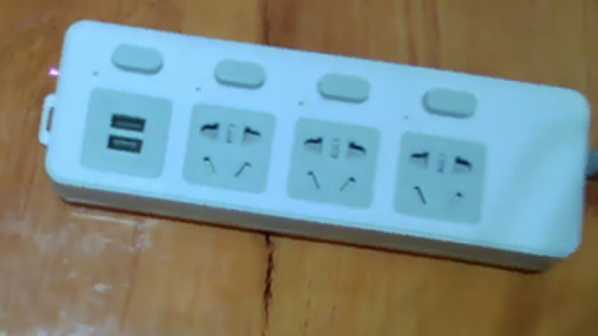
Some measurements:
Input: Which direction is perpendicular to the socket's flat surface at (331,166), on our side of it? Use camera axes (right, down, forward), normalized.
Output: (0.15, -0.26, -0.96)
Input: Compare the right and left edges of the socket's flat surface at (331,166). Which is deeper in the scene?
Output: the right edge
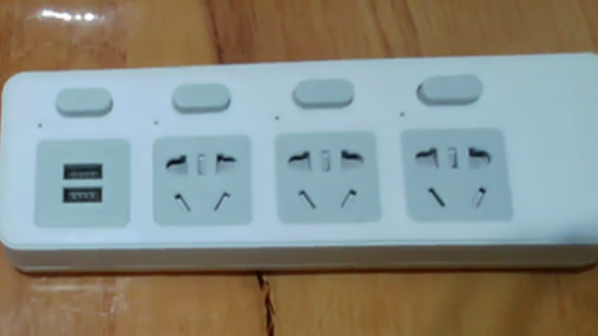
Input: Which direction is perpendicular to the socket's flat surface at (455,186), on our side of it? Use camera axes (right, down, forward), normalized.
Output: (0.18, -0.40, -0.90)
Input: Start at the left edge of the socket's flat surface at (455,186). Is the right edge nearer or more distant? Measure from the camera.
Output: more distant
